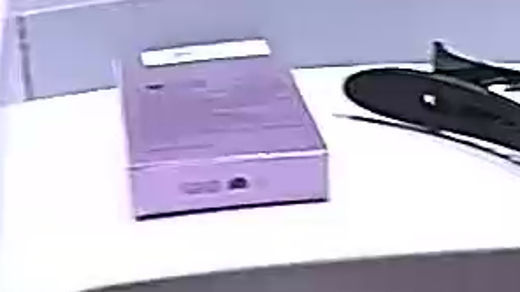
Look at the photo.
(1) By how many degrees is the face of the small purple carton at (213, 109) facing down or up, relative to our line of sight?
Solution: 67° up
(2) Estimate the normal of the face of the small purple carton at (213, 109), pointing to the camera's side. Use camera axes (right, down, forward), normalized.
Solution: (-0.01, -0.91, -0.42)
